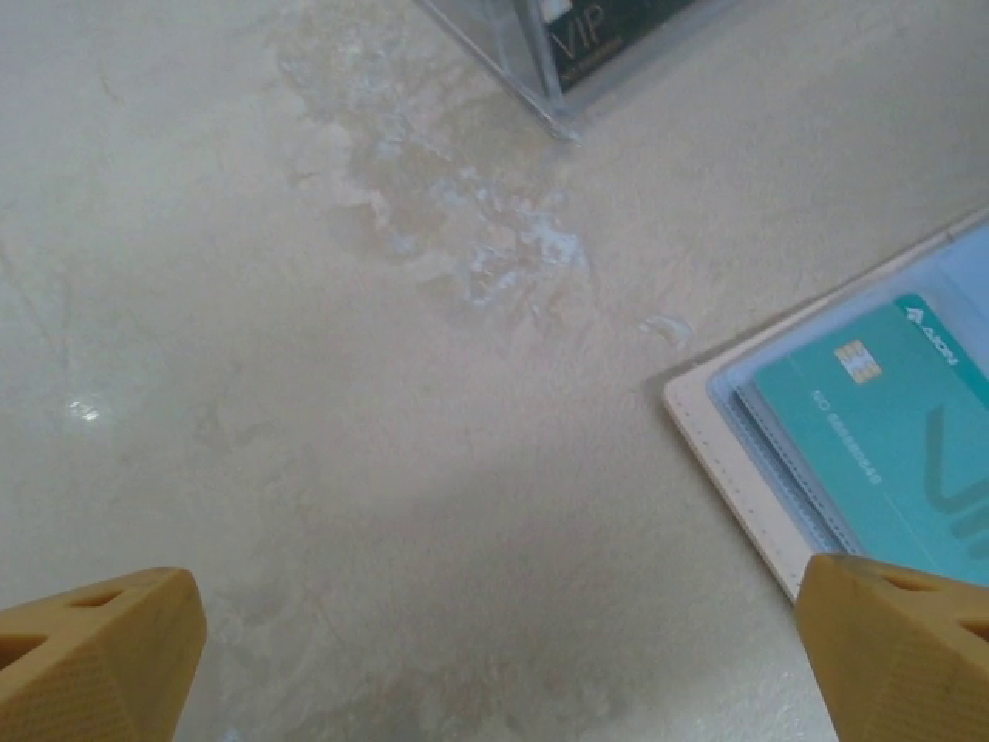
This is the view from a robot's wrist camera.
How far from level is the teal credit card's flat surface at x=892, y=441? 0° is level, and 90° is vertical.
0 degrees
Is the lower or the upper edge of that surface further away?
the upper edge
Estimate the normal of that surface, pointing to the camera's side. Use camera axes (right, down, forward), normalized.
[-0.10, -0.30, -0.95]
